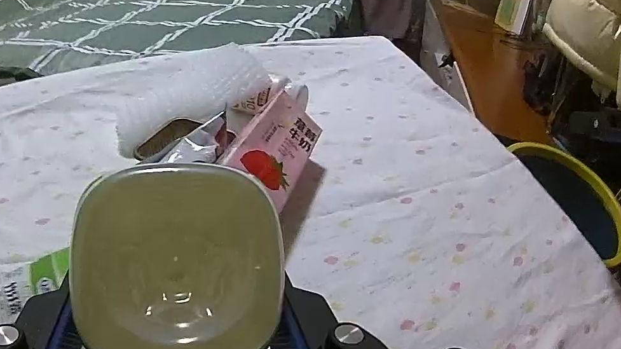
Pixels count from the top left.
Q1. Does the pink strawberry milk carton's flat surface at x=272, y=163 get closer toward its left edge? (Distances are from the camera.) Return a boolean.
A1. True

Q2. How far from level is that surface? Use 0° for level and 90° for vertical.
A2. 38 degrees

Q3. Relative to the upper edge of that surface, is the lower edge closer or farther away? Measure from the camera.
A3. Closer

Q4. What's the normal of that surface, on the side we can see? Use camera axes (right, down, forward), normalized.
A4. (0.69, -0.48, -0.54)

